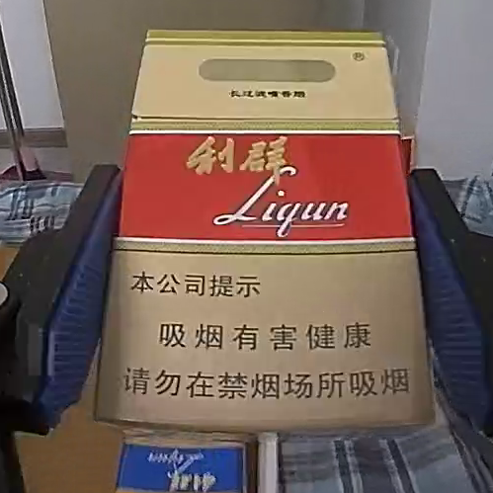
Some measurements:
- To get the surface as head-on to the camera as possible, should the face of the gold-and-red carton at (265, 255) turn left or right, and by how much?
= 0 degrees
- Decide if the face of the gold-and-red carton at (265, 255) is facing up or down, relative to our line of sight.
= up
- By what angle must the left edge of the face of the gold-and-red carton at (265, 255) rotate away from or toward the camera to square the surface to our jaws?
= turn it toward the camera by 1 degree
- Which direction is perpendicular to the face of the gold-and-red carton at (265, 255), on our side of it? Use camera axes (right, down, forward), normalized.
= (-0.03, -0.37, -0.93)
